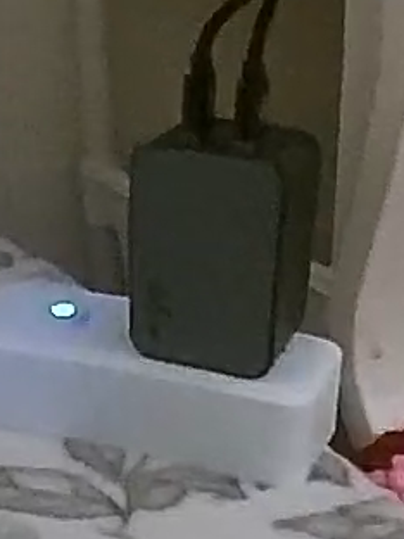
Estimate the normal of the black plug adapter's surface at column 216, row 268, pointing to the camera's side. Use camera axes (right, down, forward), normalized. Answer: [-0.31, 0.38, -0.87]
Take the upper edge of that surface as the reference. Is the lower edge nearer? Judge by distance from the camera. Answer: No
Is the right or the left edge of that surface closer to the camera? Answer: The right edge
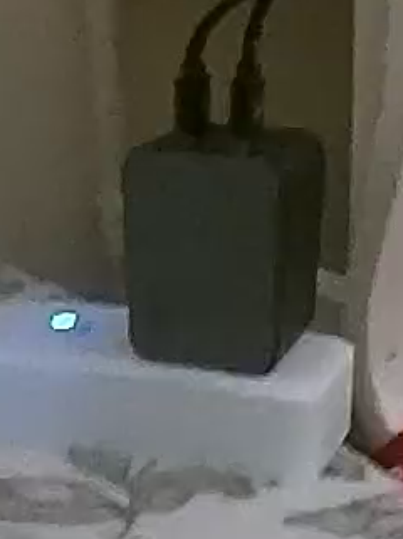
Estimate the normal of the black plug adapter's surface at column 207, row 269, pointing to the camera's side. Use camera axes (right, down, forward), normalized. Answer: [-0.34, 0.36, -0.87]
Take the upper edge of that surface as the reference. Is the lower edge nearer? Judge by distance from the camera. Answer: No
